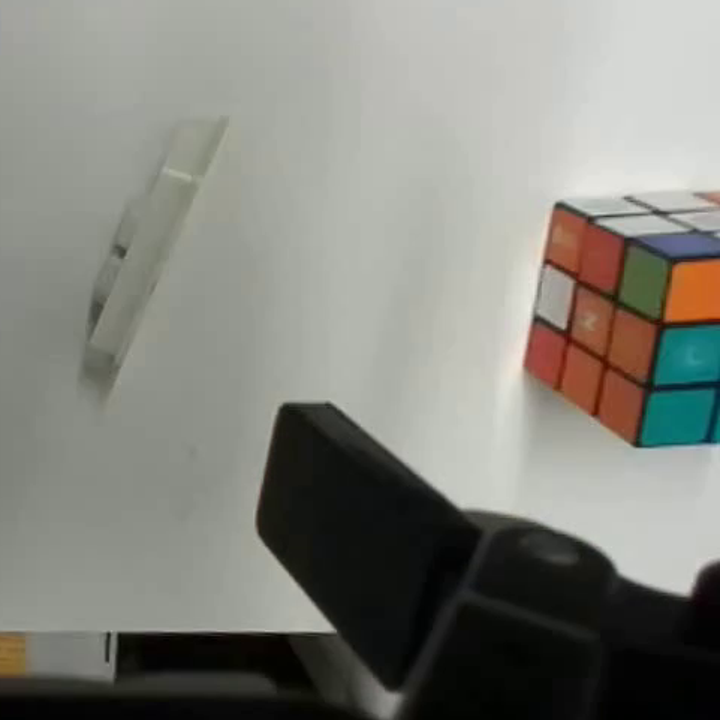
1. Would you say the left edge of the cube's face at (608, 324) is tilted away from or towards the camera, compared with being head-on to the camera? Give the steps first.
Normal (right, down, forward): [-0.93, 0.07, -0.37]
Result: away
